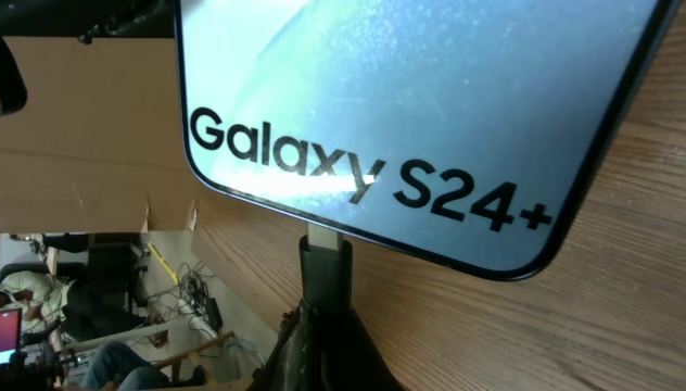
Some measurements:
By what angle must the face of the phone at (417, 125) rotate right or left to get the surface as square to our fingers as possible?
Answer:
Turn it 19 degrees right.
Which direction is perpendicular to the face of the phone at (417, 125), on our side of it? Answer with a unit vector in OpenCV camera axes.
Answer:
[-0.31, 0.29, -0.90]
